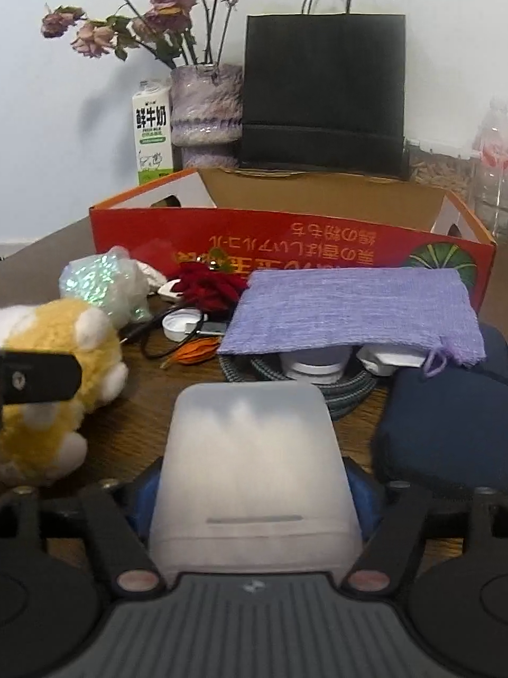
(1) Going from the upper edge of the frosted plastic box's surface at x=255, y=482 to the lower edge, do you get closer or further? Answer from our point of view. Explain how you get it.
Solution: Normal (right, down, forward): x=-0.02, y=-0.86, z=-0.51
Result: closer
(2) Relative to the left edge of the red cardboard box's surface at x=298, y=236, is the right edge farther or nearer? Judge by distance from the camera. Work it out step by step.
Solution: Normal (right, down, forward): x=-0.29, y=0.55, z=-0.78
Result: nearer
